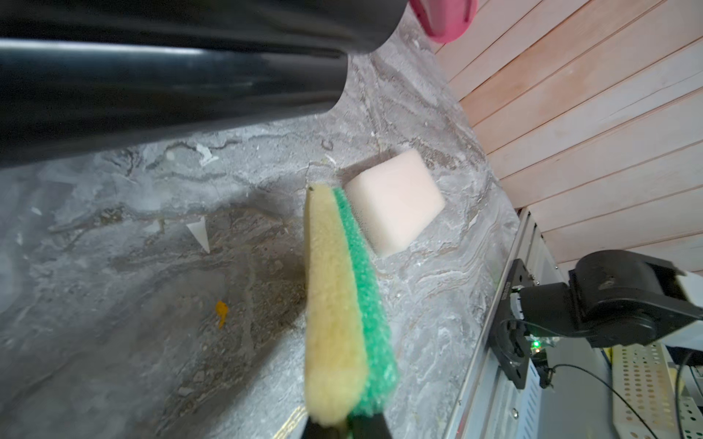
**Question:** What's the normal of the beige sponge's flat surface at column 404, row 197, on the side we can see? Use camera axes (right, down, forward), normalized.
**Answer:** [0.58, -0.33, -0.74]

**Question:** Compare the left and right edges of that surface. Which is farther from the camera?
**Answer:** The right edge.

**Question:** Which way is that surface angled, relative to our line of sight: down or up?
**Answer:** Up.

